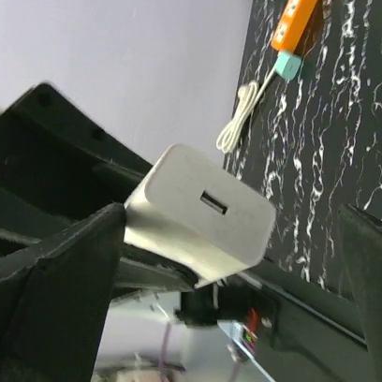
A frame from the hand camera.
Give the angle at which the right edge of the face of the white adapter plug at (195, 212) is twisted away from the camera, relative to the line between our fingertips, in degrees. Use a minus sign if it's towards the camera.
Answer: 28
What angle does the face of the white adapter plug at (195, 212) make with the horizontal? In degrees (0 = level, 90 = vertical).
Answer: 90 deg.
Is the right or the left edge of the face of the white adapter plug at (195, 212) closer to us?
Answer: Left.
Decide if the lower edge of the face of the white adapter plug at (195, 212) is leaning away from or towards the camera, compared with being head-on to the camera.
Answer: Towards.
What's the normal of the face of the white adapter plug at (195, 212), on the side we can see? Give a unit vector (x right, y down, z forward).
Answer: [0.36, -0.30, -0.88]
